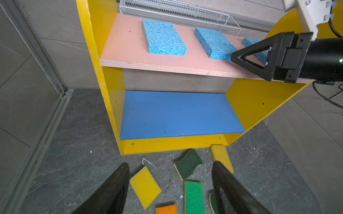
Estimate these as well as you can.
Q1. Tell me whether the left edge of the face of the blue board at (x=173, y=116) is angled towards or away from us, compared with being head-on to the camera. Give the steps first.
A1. Normal (right, down, forward): [0.20, -0.62, -0.76]
Result: towards us

